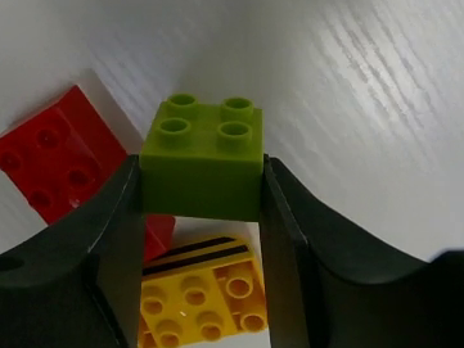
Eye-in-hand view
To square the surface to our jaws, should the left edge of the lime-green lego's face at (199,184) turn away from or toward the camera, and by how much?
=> turn it toward the camera by 6°
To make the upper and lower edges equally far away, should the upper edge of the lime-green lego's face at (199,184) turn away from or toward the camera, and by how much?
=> turn it away from the camera by 38°
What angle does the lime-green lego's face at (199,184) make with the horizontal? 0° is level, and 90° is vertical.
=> 8°
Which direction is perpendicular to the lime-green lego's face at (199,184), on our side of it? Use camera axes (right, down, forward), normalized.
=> [-0.06, 0.59, -0.80]
